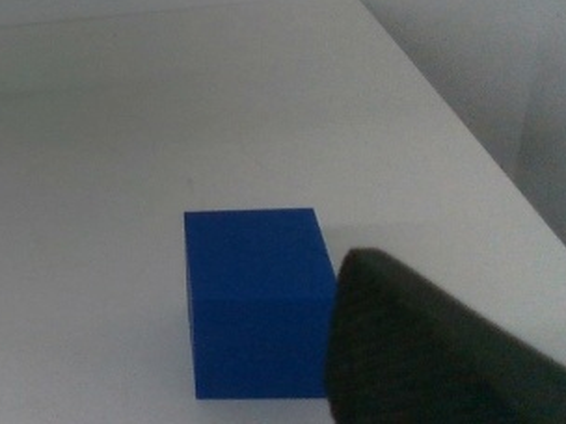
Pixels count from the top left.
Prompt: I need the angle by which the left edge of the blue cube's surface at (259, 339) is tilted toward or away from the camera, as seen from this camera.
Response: Toward the camera by 7 deg.

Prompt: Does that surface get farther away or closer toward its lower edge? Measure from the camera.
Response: Farther away.

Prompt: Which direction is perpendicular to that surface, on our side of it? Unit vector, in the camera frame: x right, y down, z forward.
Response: (0.12, 0.65, -0.75)

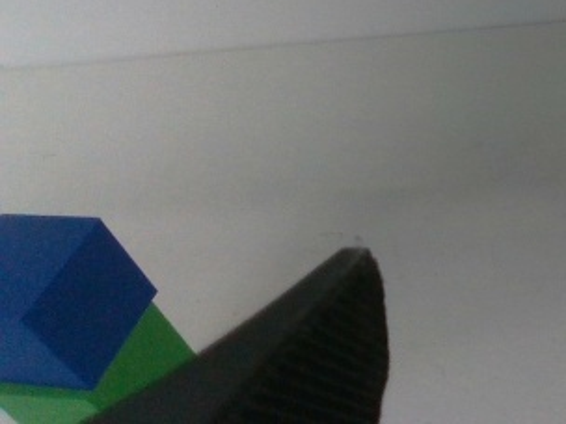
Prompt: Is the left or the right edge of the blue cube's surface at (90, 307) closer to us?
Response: The left edge.

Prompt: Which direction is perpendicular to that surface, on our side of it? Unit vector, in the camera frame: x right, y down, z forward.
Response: (0.79, 0.09, -0.61)

